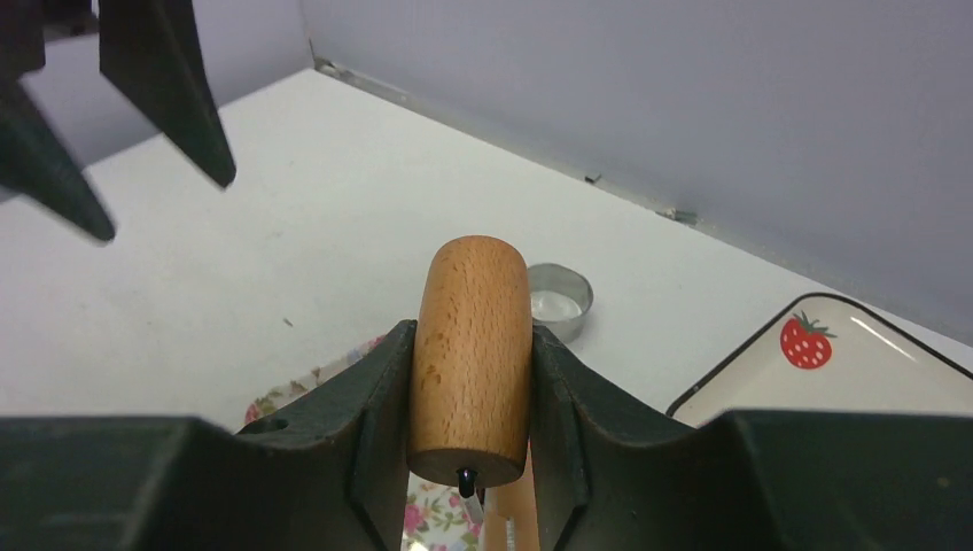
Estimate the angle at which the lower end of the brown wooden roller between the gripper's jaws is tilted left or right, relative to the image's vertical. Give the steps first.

Ends: lower [466, 486]; upper [483, 236]
Result: 4 degrees left

